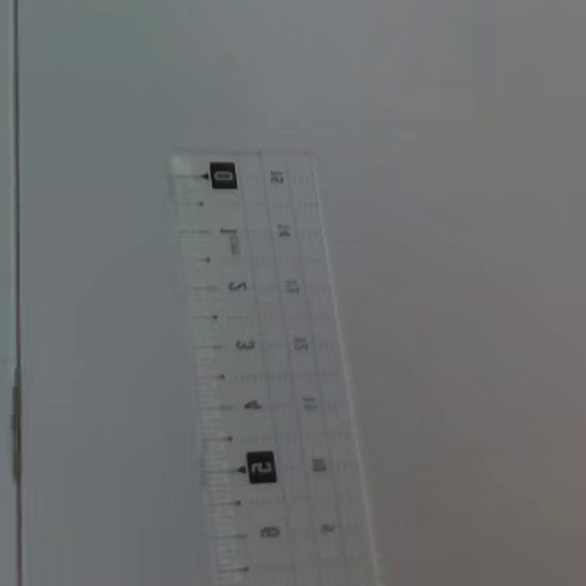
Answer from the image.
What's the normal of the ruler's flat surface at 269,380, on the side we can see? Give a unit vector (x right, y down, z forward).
x=-0.50, y=0.05, z=-0.86

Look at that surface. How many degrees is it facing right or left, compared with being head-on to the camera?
left by 31°

